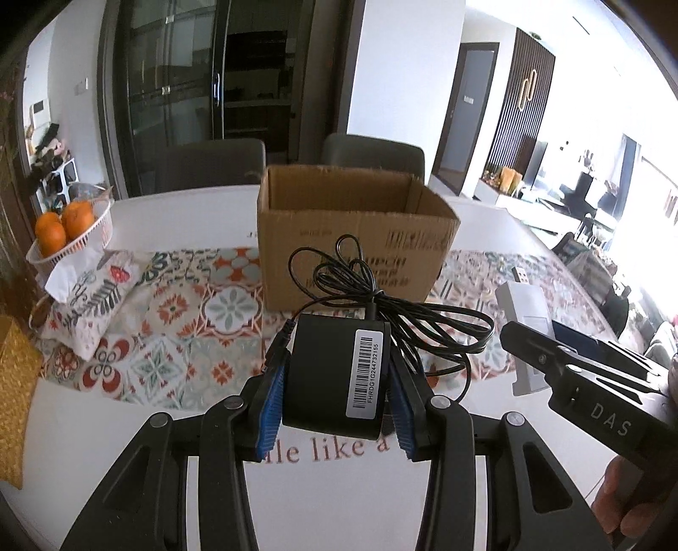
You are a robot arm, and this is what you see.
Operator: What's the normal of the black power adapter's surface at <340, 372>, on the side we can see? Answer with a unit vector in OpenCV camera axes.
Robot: x=-0.02, y=-0.50, z=-0.87
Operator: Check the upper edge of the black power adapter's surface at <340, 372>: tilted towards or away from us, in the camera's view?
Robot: Away from us.
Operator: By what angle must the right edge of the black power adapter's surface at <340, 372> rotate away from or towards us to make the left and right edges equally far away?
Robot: Turn it away from us by 1°.
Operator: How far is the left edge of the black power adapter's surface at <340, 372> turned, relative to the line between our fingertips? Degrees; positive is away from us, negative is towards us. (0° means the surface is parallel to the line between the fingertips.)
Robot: 2
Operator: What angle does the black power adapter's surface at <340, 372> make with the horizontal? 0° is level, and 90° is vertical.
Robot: 20°.
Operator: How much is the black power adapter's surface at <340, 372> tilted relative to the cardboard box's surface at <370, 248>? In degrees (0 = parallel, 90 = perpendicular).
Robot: 74°.
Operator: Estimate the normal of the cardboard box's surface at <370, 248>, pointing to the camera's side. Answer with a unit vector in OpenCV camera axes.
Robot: x=0.16, y=0.68, z=-0.72
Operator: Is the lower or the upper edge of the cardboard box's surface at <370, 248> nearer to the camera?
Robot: The upper edge.
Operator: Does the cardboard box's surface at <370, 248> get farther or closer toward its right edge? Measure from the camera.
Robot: Farther.
